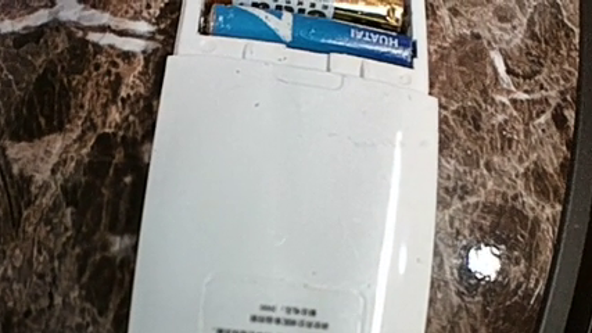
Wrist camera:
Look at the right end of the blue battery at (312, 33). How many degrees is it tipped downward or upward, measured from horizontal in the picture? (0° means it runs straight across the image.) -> down by 8°
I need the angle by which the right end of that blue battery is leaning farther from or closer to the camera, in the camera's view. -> farther by 8°
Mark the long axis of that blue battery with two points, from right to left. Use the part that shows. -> (414, 53) and (209, 23)
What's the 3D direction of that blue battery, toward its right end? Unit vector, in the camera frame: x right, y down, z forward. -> (0.99, 0.11, 0.13)
